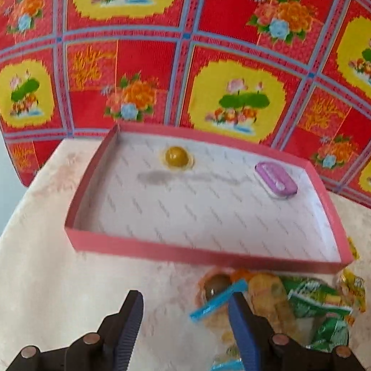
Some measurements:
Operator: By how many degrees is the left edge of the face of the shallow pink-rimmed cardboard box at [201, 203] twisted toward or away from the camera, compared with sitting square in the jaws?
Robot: Toward the camera by 9 degrees.
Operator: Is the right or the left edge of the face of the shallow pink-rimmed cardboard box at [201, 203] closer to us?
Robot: The left edge.
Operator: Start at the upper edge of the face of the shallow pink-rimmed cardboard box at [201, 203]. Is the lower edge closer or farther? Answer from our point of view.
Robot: Closer.
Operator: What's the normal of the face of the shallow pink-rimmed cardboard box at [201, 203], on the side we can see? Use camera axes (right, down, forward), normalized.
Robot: (0.17, -0.71, -0.68)
